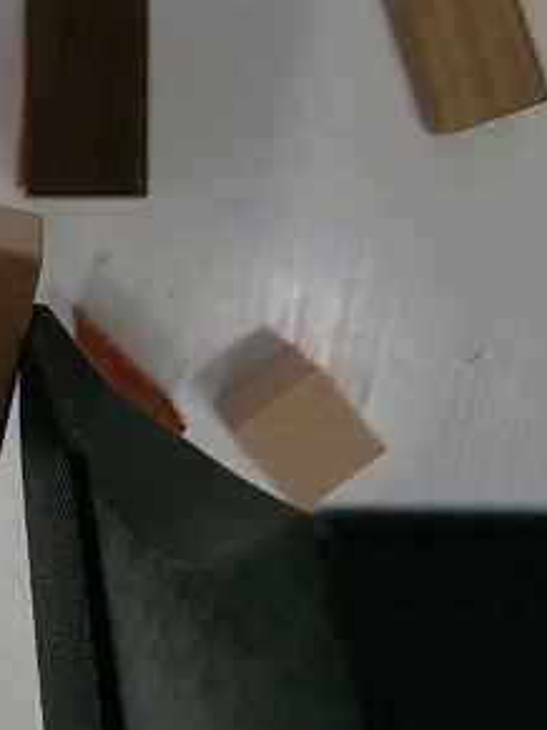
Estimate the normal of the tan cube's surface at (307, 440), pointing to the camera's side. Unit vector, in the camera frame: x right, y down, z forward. [0.18, 0.22, -0.96]
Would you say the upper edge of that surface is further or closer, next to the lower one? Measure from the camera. closer
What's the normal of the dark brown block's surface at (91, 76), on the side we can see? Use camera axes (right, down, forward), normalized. [0.24, 0.23, -0.94]
